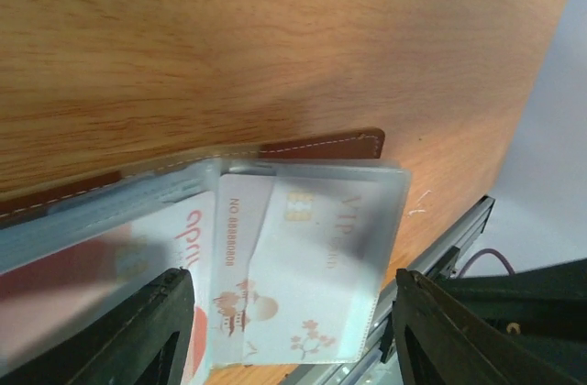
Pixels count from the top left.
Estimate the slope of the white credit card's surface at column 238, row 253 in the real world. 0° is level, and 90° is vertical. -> 35°.
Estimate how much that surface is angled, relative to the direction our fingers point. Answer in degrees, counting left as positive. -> -14
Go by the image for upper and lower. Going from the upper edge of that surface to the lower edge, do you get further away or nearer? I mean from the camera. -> Further away.
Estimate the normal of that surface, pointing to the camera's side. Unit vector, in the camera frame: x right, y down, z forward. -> x=0.23, y=0.49, z=-0.84
